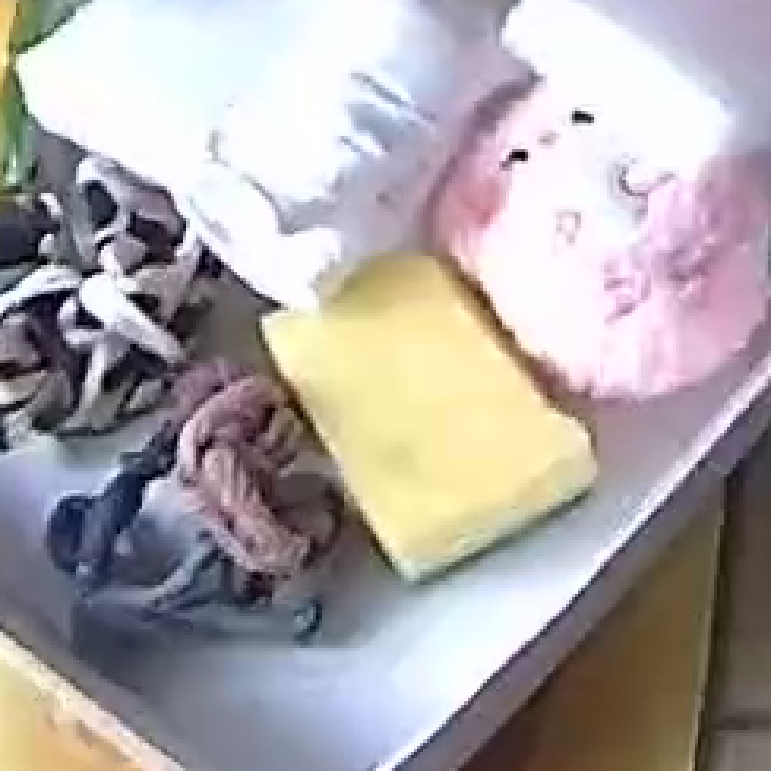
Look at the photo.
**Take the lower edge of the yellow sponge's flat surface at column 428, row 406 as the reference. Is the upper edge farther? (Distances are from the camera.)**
Yes.

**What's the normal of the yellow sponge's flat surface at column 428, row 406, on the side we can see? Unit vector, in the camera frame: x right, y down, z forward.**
[-0.17, -0.35, -0.92]

